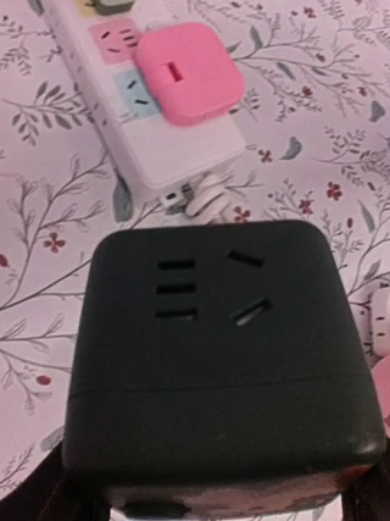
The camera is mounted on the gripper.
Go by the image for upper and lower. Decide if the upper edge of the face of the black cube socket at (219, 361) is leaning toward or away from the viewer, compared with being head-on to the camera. away
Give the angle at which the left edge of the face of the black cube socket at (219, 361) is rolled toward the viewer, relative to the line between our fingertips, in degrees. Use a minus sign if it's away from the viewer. 0
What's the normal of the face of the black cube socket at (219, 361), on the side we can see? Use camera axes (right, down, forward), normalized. [-0.05, -0.66, -0.75]
